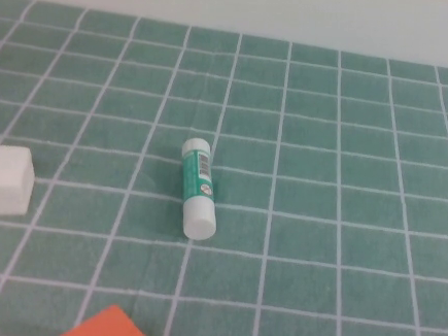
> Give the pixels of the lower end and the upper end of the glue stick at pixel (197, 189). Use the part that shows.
(199, 239) and (196, 138)
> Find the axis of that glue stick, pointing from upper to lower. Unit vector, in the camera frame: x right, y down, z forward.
[0.05, 0.65, -0.76]
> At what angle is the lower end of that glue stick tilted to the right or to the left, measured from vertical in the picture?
2 degrees to the right
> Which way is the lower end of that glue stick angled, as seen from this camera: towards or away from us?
Towards us
